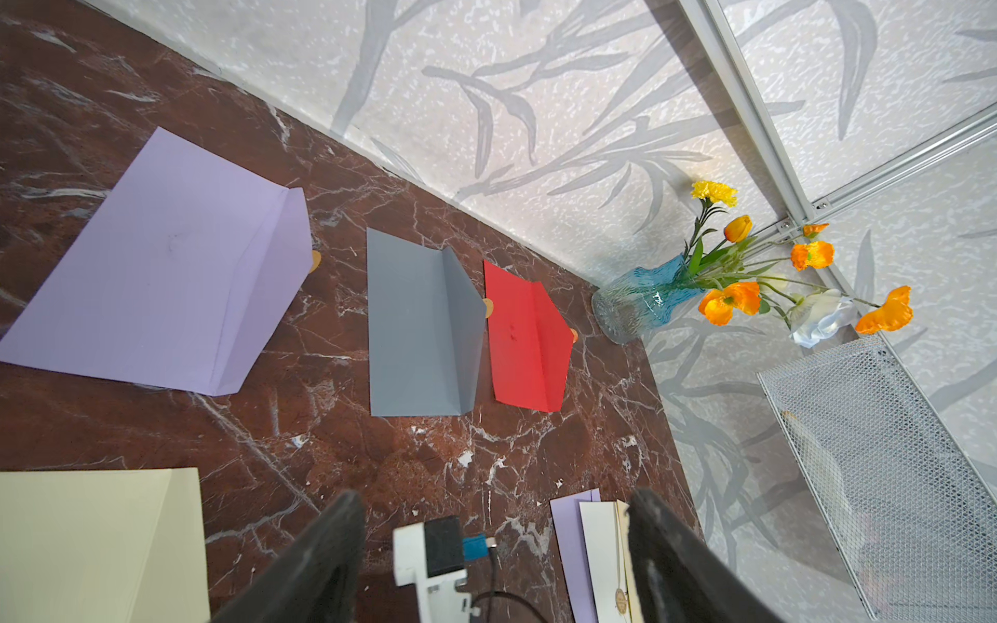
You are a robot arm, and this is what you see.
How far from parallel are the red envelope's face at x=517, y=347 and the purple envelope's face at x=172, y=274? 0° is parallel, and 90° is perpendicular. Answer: 1 degree
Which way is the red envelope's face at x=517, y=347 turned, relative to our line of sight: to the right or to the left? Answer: to the right
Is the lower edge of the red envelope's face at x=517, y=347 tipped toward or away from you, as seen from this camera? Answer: toward me
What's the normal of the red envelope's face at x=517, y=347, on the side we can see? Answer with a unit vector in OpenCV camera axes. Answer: (0.65, -0.43, -0.62)
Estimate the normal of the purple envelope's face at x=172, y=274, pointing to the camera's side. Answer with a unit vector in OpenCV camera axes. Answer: (0.64, -0.44, -0.63)
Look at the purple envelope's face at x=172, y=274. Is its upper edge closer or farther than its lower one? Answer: farther
